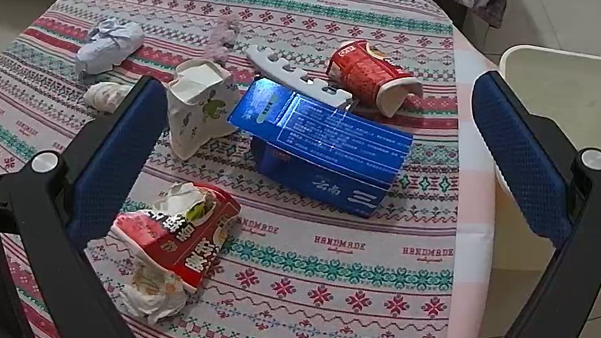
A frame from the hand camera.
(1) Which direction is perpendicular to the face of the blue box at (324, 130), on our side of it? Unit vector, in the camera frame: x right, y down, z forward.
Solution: [0.03, -0.36, -0.93]
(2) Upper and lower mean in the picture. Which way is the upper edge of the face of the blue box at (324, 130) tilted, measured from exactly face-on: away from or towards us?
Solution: away
